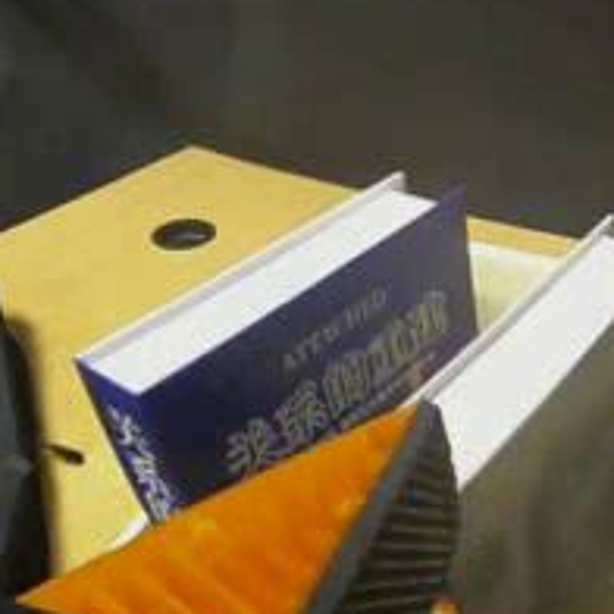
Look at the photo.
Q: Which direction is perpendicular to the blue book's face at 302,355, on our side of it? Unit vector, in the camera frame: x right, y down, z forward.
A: [0.73, 0.28, -0.62]
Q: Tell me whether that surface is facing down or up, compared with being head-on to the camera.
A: Down
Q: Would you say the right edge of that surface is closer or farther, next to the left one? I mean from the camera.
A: Farther
